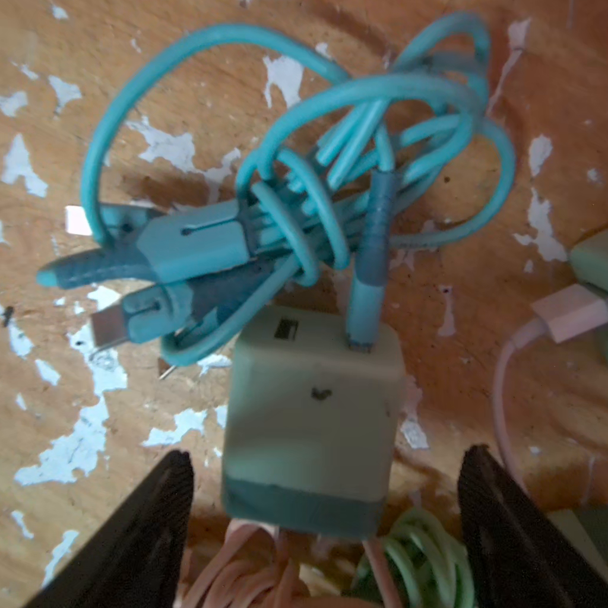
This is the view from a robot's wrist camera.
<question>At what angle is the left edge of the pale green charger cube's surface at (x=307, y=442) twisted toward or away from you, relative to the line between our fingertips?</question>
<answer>away by 4 degrees</answer>
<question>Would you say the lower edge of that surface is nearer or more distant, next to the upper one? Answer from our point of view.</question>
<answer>more distant</answer>
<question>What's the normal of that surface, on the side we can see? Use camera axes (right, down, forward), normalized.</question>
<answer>x=-0.11, y=0.34, z=-0.93</answer>
